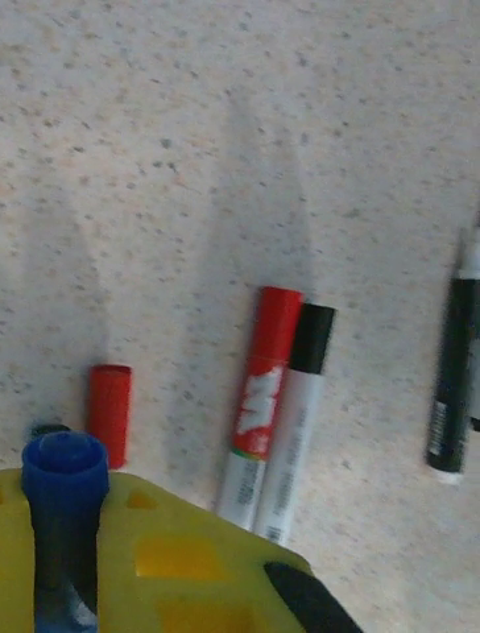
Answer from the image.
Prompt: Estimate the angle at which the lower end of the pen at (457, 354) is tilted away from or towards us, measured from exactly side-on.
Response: away by 6 deg

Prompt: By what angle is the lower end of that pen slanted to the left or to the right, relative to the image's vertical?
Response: left by 7 deg

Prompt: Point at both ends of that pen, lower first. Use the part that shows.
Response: (440, 481) and (473, 227)

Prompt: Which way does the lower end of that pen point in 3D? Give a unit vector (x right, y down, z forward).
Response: (-0.08, 0.99, 0.08)

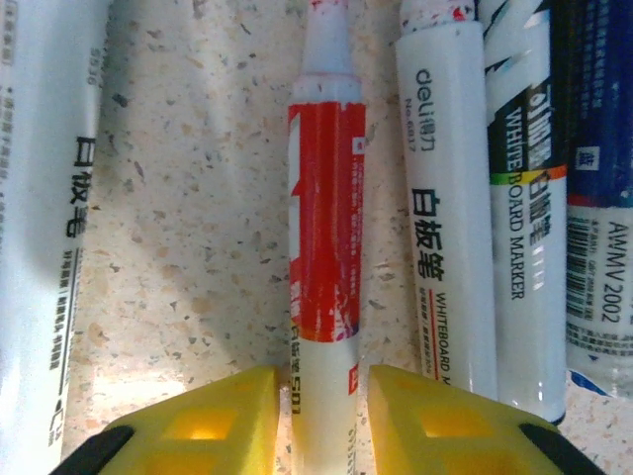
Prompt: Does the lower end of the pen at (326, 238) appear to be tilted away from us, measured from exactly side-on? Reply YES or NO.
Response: YES

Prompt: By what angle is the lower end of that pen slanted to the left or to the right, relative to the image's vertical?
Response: 0 deg

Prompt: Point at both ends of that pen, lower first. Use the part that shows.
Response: (327, 474) and (325, 0)

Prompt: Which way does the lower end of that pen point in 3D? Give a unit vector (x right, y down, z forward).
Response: (0.01, 0.98, 0.22)

